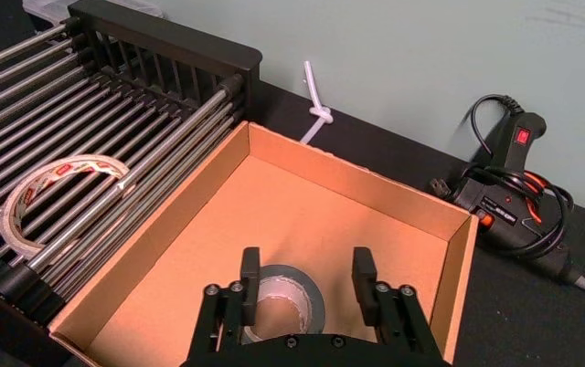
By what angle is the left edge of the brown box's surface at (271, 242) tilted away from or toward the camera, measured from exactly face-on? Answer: 0°.
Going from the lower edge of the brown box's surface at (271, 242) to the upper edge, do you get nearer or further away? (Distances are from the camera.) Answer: Further away.
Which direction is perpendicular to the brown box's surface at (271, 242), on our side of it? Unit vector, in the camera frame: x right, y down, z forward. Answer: [0.05, -0.62, -0.78]
